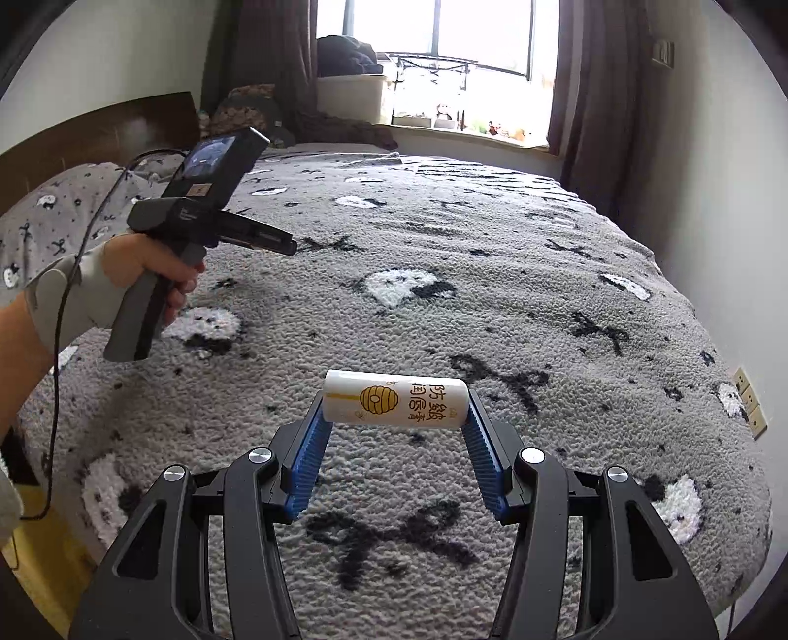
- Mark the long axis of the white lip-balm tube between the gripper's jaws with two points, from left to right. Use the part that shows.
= (322,396) and (469,404)
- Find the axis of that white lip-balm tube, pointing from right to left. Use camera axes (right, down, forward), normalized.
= x=-1.00, y=-0.06, z=-0.03
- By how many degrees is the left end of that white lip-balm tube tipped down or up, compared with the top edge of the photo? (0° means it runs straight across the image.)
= Up by 3°
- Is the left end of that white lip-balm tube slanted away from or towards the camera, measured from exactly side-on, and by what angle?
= Towards the camera by 3°
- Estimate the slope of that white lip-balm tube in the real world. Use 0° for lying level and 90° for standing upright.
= 2°
